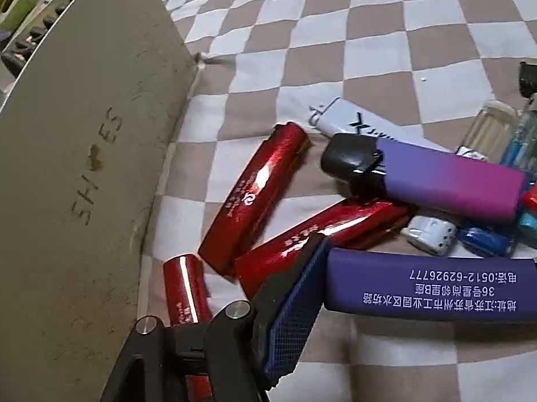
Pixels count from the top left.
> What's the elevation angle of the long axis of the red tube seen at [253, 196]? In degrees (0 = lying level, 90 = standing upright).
1 deg
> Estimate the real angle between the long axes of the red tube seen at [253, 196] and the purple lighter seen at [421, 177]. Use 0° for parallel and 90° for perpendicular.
83 deg
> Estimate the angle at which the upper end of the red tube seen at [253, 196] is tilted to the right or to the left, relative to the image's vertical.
32 deg right
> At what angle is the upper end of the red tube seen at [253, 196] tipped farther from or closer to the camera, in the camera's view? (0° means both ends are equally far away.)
6 deg farther
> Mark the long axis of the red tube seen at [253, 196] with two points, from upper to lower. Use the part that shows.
[300, 127] and [212, 268]
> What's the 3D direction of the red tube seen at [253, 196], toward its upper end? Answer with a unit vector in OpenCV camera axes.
[0.55, -0.83, 0.11]
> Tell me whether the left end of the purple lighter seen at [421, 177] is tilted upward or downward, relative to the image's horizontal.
up
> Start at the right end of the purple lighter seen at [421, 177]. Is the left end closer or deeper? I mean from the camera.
deeper
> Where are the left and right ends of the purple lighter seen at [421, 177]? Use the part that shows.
[322, 151] and [521, 201]
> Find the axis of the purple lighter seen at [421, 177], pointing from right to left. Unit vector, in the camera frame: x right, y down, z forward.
[-0.76, -0.28, 0.58]
